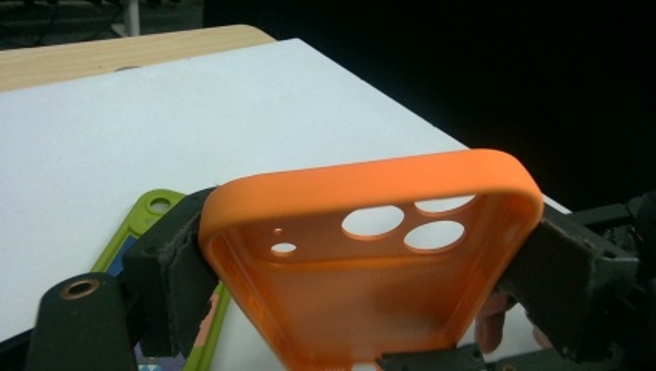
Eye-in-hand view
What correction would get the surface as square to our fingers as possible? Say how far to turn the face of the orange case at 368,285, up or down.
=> turn it up by 26 degrees
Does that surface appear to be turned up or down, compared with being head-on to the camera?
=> down
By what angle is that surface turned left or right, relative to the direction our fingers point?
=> right by 2 degrees
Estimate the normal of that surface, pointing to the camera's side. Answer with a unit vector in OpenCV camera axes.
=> (0.03, 0.68, -0.73)
